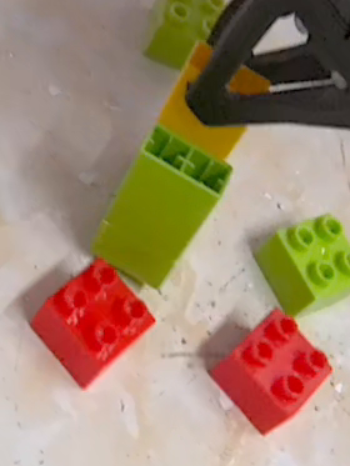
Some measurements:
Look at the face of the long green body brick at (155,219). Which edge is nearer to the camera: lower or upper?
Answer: the upper edge
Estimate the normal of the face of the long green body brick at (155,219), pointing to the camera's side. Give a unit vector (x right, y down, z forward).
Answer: (-0.28, 0.58, -0.76)
